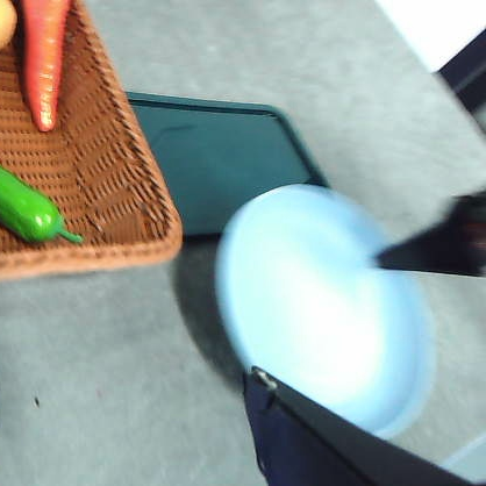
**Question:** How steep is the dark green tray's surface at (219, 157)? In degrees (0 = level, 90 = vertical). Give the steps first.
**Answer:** Normal (right, down, forward): [0.59, -0.52, -0.62]
Up: [0.60, -0.51, -0.62]
Result: 1°

